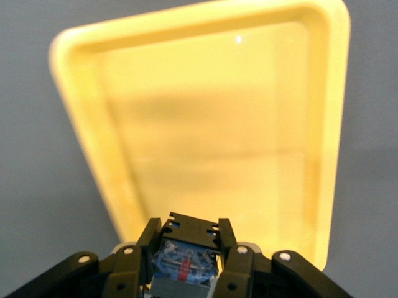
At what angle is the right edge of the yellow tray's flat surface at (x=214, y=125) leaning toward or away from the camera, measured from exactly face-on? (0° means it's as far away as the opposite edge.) Toward the camera by 6°
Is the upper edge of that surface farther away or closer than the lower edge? Closer
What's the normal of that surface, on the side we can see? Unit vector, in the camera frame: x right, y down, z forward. x=-0.15, y=0.44, z=-0.88
